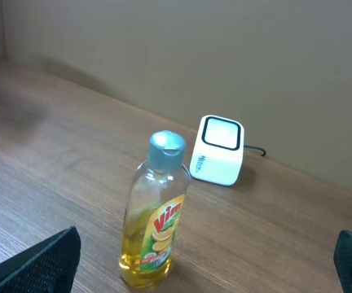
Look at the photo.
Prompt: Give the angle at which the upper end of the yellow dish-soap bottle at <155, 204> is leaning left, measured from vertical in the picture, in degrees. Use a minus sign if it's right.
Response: -10

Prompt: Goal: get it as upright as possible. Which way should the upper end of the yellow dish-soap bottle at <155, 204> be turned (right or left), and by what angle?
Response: 0 degrees

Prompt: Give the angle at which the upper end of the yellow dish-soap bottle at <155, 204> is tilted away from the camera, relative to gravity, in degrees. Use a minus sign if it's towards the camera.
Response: 5

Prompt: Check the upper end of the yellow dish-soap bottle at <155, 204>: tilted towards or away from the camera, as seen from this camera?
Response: towards

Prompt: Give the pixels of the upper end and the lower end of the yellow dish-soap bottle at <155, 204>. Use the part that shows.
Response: <168, 131> and <140, 287>

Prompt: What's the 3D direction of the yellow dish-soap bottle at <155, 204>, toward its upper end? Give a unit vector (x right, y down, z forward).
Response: (0.18, -0.92, -0.36)

